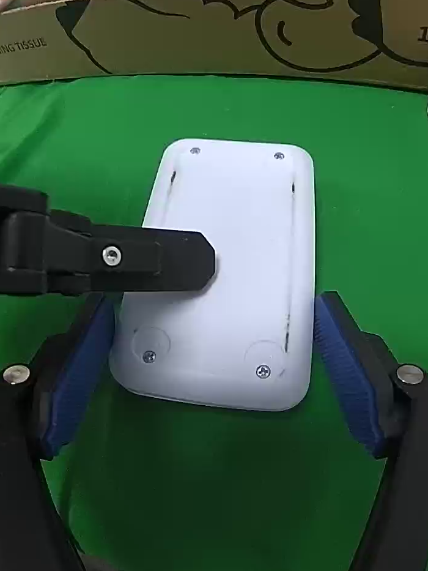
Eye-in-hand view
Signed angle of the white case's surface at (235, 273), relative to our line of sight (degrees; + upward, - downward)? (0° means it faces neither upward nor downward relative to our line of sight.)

20

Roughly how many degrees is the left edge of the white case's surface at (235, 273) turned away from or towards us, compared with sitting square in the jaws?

away by 6 degrees

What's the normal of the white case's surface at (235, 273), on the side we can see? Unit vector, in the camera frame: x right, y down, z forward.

x=-0.09, y=-0.31, z=-0.94

